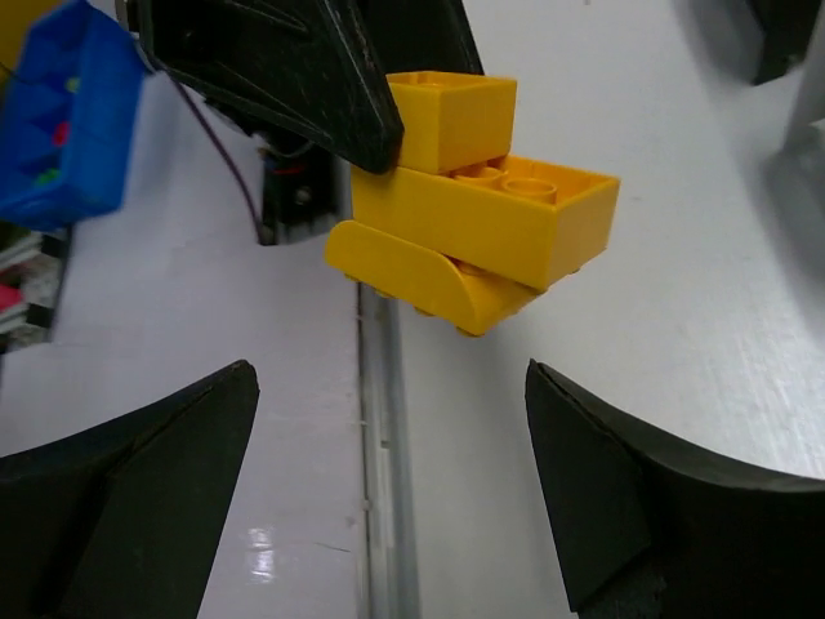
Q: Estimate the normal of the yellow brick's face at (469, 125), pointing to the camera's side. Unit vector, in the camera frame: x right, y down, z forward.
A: [0.68, 0.36, -0.63]
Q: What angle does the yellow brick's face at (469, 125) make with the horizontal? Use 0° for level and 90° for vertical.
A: 84°.
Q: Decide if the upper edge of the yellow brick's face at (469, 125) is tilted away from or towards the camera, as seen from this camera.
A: Towards.
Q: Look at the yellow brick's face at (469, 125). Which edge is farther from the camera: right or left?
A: Right.
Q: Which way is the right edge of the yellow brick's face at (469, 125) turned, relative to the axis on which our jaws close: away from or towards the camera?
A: Away.
